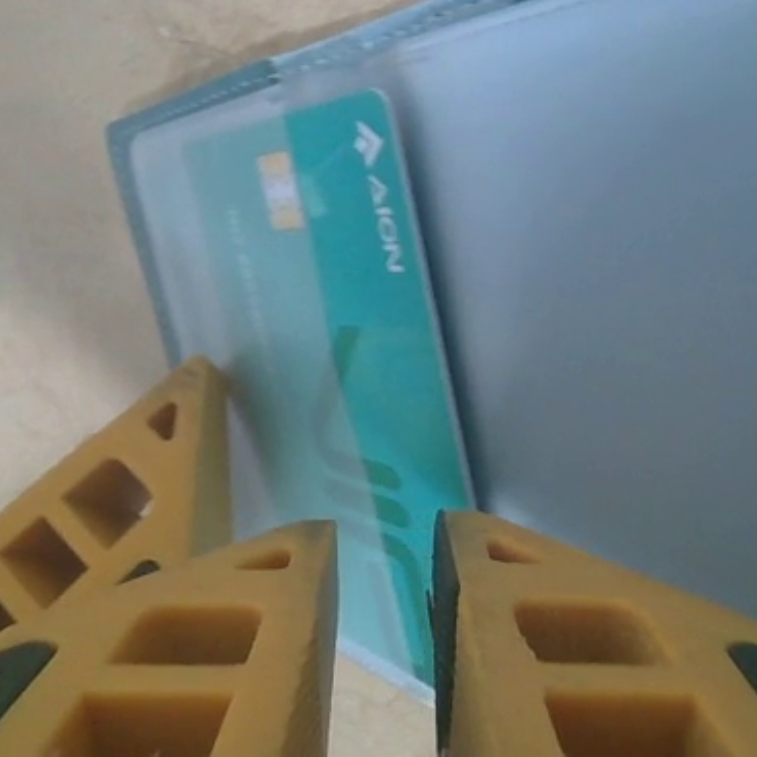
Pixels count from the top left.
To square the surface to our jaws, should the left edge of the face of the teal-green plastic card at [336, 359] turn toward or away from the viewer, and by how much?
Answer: Turn it toward the viewer by 46°
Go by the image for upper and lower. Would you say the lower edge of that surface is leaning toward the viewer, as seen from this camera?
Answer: No
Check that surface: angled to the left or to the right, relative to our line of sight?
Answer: To the left
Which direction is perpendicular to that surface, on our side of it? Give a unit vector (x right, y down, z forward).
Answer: (-0.73, 0.33, -0.59)
